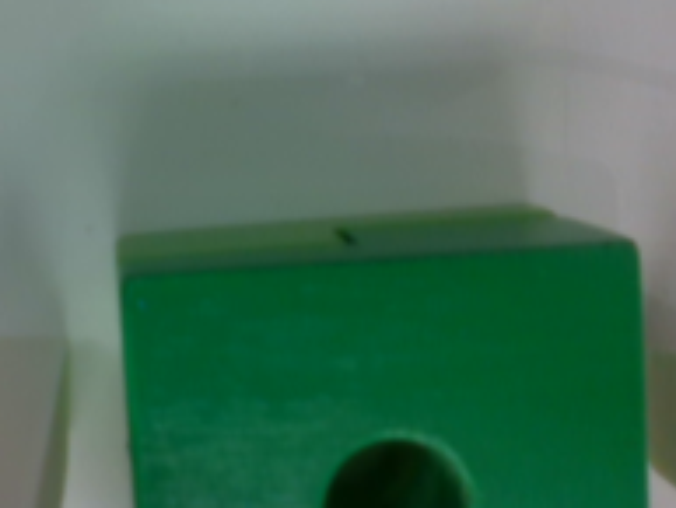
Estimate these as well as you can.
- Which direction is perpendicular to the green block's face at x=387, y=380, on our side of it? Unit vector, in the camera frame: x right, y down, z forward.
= (0.22, 0.18, -0.96)
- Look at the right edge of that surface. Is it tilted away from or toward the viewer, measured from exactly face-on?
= Away from the viewer
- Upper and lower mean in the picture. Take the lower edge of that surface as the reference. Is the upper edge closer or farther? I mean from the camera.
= Closer
